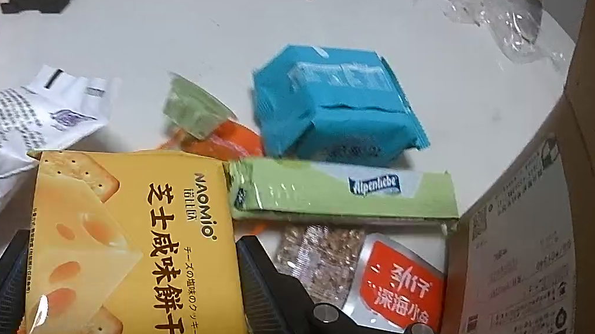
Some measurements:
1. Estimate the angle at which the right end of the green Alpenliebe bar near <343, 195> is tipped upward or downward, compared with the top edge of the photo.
5 deg downward.
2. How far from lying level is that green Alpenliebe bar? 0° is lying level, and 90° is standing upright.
5 deg.
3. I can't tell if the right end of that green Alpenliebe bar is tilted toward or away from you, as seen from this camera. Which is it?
Away from me.
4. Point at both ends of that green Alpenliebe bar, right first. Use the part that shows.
<460, 203> and <223, 184>
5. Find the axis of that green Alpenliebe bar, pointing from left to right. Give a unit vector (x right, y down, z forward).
[0.95, 0.10, 0.31]
